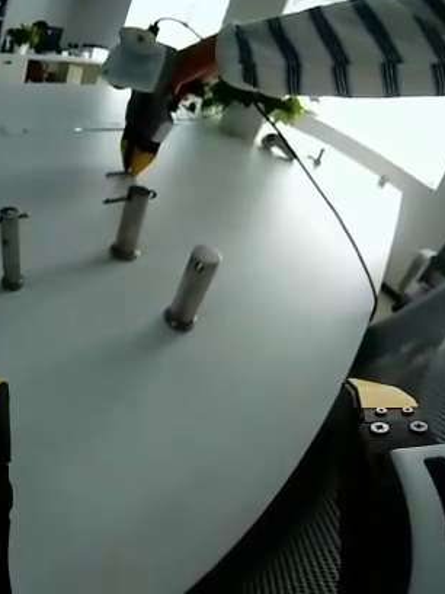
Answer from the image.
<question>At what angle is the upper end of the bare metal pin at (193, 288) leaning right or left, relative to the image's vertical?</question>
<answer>23° right</answer>
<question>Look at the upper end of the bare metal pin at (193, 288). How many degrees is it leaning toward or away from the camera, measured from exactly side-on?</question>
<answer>40° toward the camera</answer>
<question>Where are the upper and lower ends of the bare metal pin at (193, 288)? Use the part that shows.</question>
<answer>(210, 247) and (175, 329)</answer>
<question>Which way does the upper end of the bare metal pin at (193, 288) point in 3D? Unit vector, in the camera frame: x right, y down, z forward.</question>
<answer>(0.36, -0.70, -0.62)</answer>
